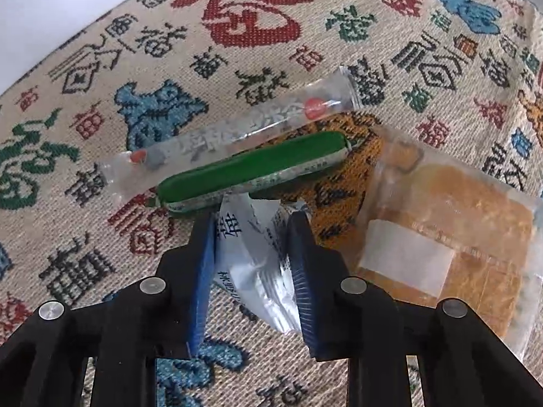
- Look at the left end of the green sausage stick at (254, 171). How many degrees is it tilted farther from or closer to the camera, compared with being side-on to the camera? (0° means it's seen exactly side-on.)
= Closer by 7 degrees
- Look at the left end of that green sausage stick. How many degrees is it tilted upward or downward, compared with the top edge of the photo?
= Down by 18 degrees
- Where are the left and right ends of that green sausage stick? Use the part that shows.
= (157, 202) and (349, 139)
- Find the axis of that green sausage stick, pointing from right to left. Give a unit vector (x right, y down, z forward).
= [-0.94, 0.32, -0.14]
